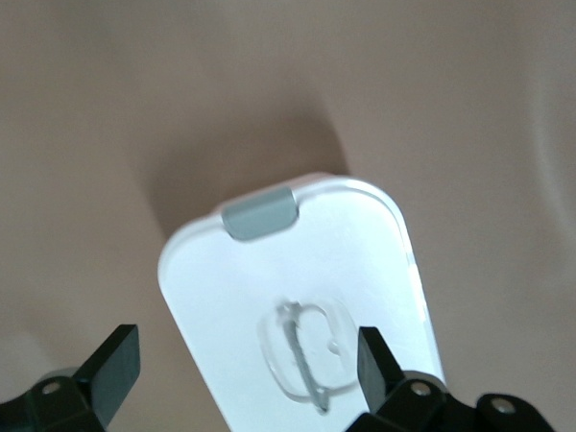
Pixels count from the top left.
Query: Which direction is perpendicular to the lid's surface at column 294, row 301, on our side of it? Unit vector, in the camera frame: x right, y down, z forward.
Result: x=0.04, y=0.38, z=-0.93
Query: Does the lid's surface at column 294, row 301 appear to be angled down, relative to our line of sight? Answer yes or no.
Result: Yes
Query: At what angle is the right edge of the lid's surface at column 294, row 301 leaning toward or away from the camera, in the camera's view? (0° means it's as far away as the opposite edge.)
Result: Away by 4 deg
